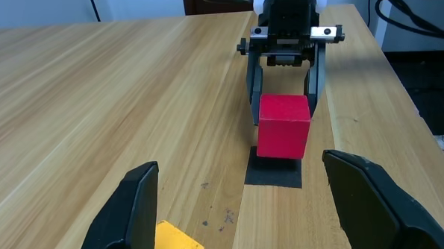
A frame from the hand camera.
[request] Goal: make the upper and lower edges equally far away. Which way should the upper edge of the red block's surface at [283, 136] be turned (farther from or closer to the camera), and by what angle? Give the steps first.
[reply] Normal (right, down, forward): (-0.16, 0.48, -0.86)
Result: Turn it 31° farther from the camera.
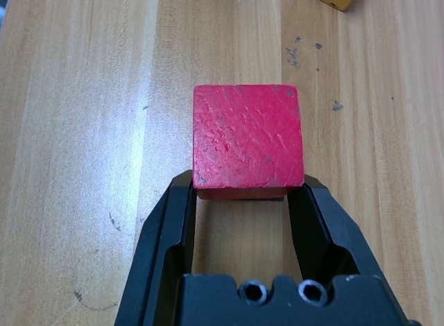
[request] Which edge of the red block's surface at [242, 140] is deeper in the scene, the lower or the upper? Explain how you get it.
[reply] Normal (right, down, forward): (0.04, -0.23, -0.97)
Result: Upper.
